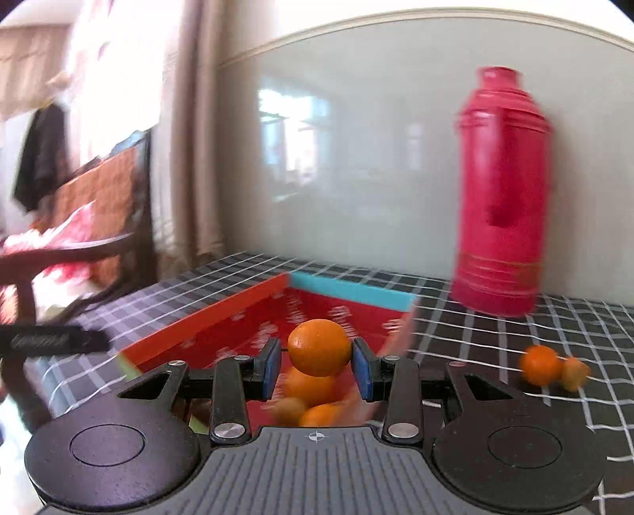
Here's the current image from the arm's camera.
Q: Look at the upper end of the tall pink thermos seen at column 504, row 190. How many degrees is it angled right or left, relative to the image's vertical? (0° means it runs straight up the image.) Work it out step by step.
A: Ends: upper column 493, row 66; lower column 491, row 315
Result: 0 degrees
